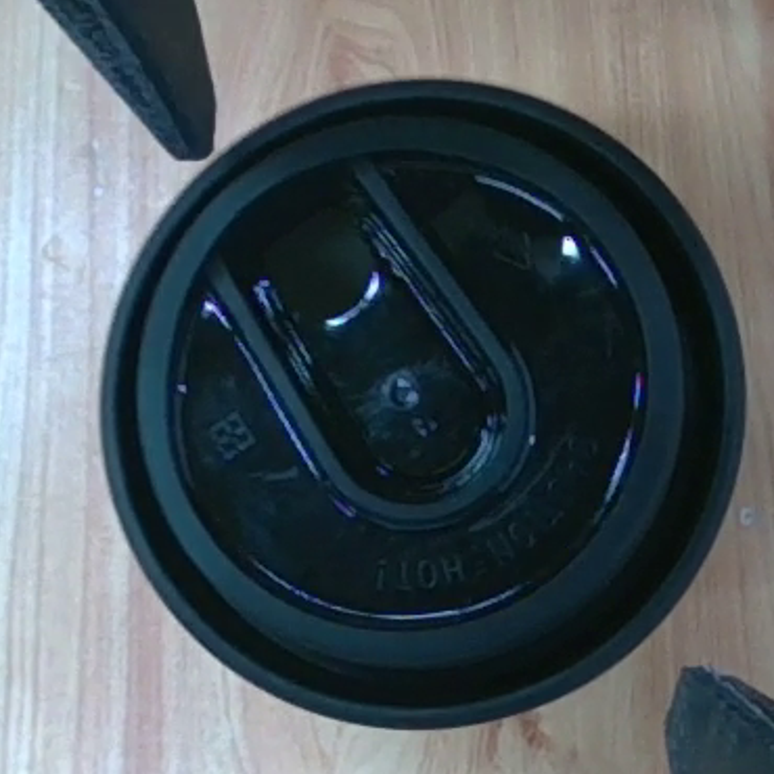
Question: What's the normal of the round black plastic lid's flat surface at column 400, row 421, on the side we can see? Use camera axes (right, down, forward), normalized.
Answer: x=-0.11, y=-0.14, z=-0.99

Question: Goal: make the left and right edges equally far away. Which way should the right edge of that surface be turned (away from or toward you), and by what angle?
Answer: turn it 6° away from me

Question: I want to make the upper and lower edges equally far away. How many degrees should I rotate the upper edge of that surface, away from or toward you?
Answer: turn it 6° toward me

